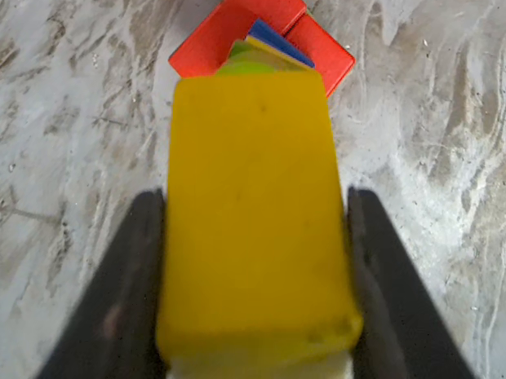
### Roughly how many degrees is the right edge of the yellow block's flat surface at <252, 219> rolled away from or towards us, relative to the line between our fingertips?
1° towards

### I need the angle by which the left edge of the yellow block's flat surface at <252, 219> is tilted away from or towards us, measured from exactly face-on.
2° away

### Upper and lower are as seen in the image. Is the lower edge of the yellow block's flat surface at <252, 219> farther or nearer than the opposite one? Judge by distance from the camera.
nearer

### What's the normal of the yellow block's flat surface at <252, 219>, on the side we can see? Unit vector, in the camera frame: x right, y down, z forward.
(-0.03, -0.42, -0.91)

